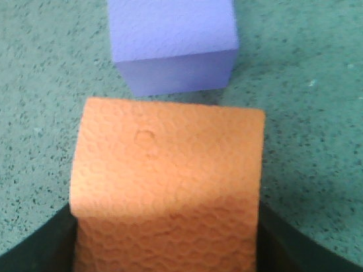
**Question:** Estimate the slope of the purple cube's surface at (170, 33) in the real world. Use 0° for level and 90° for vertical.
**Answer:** 1 degree

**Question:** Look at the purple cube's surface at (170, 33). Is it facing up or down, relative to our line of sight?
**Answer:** up

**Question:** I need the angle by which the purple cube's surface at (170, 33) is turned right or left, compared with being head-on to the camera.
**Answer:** left by 6 degrees

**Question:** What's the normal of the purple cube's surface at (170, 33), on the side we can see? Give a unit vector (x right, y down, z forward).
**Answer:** [-0.06, -0.17, -0.98]

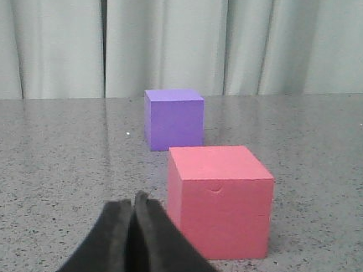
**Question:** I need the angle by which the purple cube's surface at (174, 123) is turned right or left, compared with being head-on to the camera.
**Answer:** right by 11 degrees

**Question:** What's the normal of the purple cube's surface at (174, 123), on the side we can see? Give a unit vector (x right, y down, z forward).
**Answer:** [0.19, 0.33, -0.93]

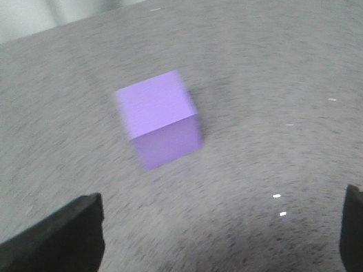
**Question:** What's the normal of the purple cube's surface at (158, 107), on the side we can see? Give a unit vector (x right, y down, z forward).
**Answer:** [-0.18, -0.55, -0.82]

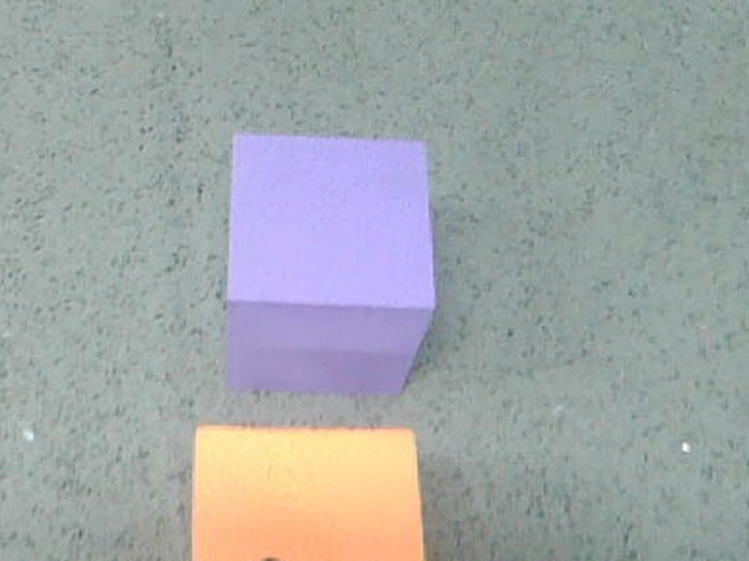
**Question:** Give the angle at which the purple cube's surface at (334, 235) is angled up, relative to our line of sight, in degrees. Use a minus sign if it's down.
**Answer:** 36

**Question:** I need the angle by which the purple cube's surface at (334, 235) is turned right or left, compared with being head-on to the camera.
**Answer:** right by 7 degrees

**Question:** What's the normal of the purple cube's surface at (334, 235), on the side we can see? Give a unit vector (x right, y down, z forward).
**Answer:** [0.13, -0.54, -0.83]

